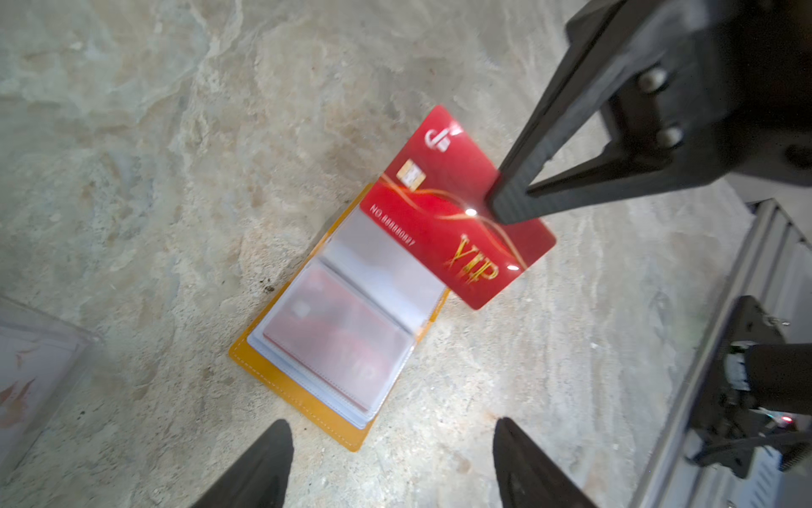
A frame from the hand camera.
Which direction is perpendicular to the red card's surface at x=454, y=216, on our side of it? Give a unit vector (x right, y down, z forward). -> (0.03, 0.40, -0.92)
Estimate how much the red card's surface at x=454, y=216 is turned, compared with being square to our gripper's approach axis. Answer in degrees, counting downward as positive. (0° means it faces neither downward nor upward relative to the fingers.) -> 0
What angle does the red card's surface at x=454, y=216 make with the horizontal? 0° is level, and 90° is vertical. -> 45°
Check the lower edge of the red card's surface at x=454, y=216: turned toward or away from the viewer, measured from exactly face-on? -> away
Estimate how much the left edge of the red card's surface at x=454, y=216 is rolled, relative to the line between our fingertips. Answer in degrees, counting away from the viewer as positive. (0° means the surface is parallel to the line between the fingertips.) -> 2
